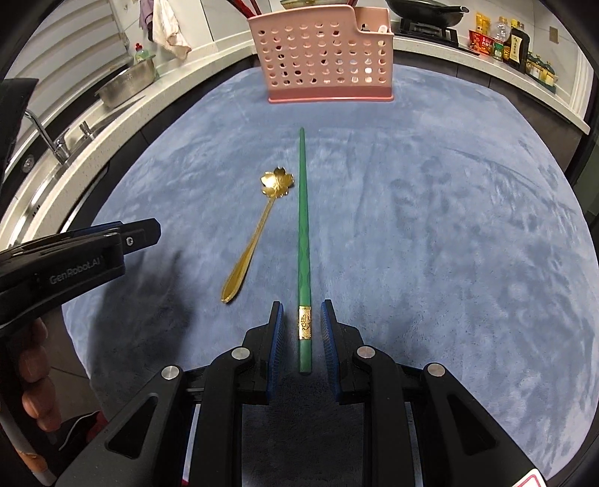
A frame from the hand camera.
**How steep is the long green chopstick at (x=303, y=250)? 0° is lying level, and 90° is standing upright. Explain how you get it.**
Ends: upper (x=301, y=127); lower (x=305, y=374)
Axis, lower to upper (right, down, forward): x=0.00, y=-0.84, z=0.55
Up: x=-0.17, y=-0.53, z=-0.83
Result: 1 degree.

